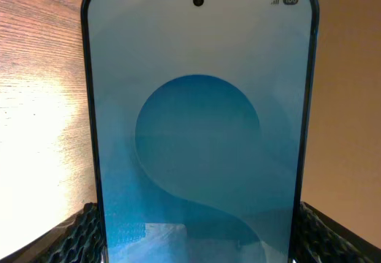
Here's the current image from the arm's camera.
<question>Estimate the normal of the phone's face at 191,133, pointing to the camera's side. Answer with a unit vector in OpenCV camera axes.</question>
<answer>[-0.03, 0.18, -0.98]</answer>
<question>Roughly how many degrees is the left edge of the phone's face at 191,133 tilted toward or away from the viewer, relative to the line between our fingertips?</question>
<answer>0 degrees.</answer>
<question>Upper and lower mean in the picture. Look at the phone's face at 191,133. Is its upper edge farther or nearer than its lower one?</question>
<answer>Nearer.</answer>
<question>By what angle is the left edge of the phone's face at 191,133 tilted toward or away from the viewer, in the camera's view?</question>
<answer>Away from the viewer by 2 degrees.</answer>
